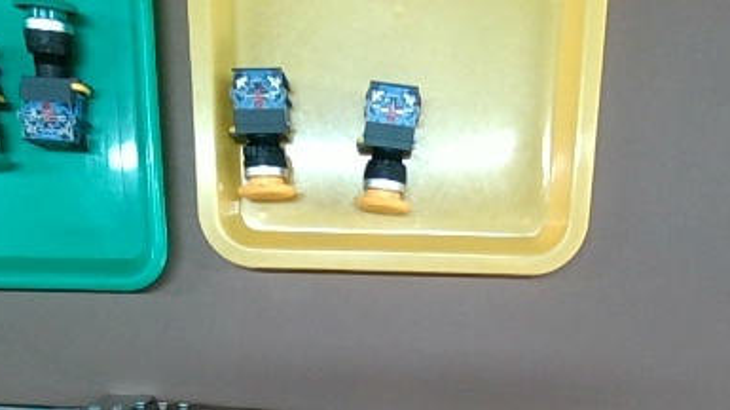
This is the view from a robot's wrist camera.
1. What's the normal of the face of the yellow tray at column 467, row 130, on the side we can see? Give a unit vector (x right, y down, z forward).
[-0.02, -0.06, -1.00]
